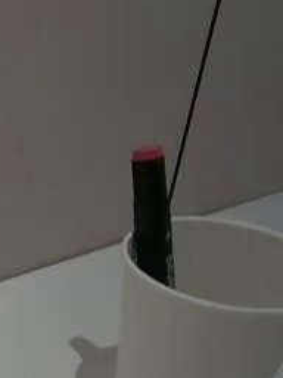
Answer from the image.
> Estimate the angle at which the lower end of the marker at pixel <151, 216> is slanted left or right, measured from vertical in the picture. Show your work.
Ends: lower <157, 287>; upper <145, 145>
Result: 5 degrees right.
